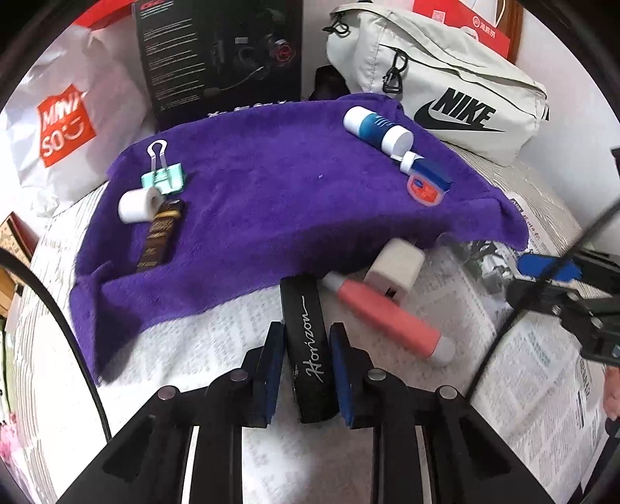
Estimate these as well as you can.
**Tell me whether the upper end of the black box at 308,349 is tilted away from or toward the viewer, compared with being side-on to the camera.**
Away from the viewer.

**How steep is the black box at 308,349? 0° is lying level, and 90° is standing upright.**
0°.

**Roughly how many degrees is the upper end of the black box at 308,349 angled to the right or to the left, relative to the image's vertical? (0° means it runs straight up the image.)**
To the left by 9°.

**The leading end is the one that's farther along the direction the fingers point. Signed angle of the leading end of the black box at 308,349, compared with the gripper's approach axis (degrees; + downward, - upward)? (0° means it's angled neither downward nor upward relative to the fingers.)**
-44

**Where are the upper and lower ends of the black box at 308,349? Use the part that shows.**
296,275 and 320,421

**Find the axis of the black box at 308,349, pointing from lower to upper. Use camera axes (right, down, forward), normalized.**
x=-0.16, y=-0.81, z=0.56

